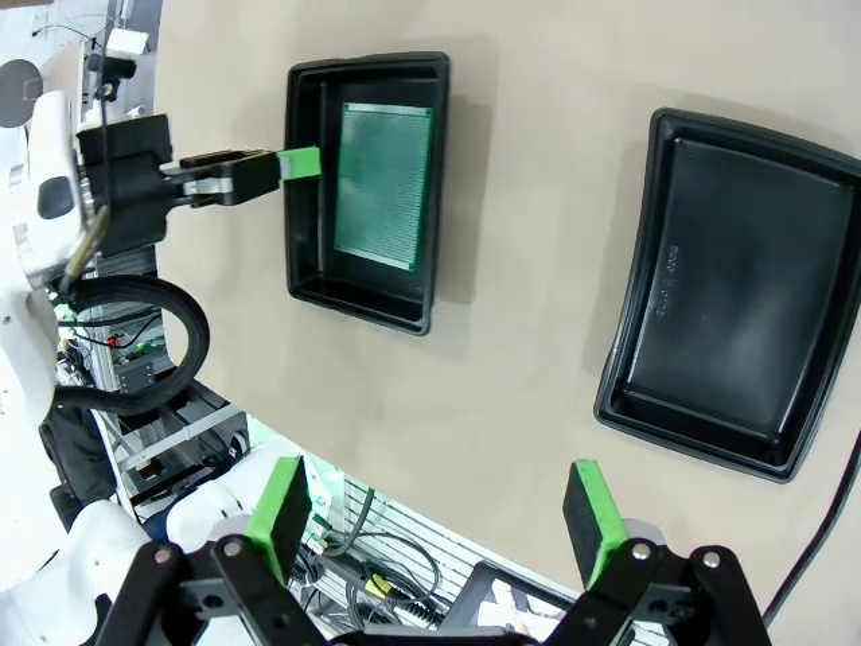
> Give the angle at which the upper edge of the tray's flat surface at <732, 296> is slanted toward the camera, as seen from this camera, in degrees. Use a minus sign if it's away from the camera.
13
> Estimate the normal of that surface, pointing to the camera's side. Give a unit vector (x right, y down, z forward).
(-0.54, 0.27, -0.80)
